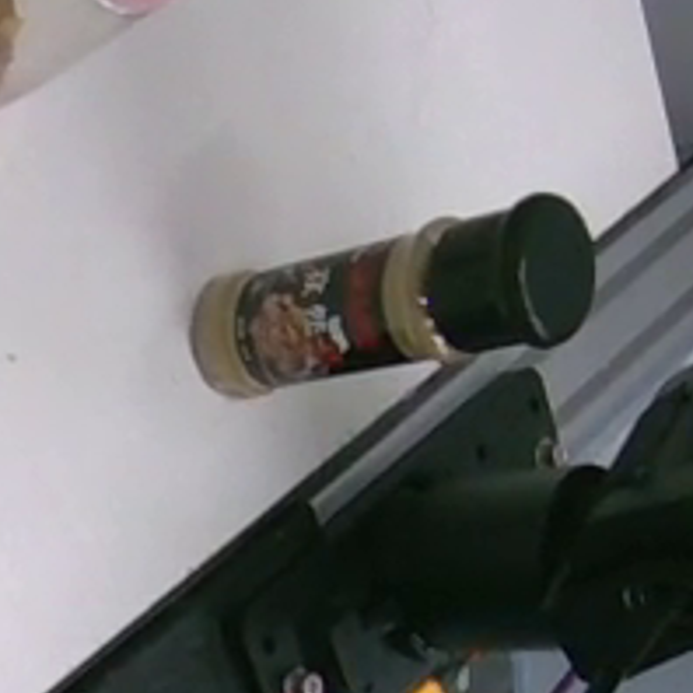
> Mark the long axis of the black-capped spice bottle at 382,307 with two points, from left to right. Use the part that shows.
194,350 and 592,260
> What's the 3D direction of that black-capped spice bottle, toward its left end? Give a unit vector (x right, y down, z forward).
(-0.83, 0.14, 0.54)
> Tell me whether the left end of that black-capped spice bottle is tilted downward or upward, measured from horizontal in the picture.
downward
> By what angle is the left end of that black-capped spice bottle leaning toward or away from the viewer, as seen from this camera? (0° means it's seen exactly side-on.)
away from the viewer by 32 deg
